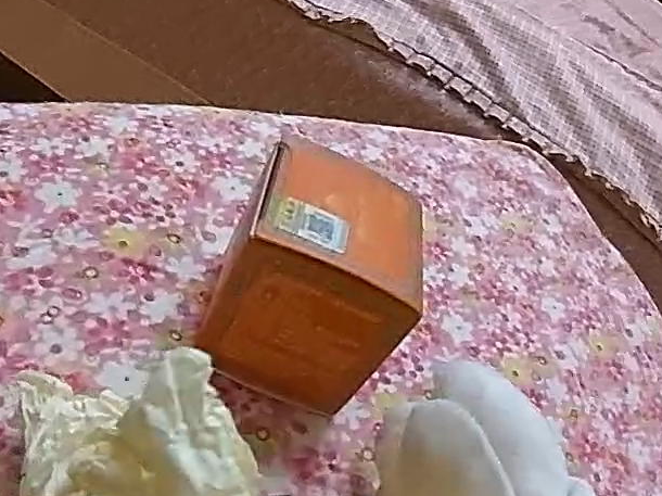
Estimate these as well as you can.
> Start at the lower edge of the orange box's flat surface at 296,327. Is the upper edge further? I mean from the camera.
no
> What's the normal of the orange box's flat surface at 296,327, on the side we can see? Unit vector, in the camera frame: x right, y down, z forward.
[-0.12, 0.62, -0.78]
